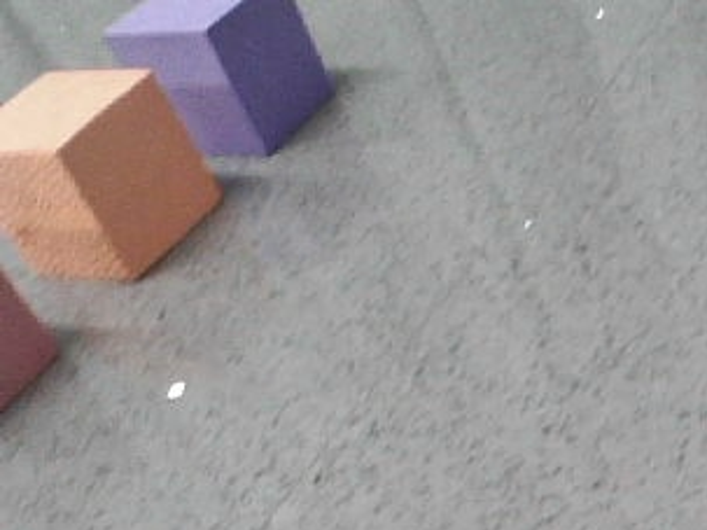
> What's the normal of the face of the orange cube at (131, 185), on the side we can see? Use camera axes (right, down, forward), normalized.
[0.75, 0.06, -0.66]
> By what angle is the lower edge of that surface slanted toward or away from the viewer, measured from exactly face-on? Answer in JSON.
{"direction": "away", "degrees": 1}
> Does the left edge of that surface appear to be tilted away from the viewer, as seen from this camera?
No.
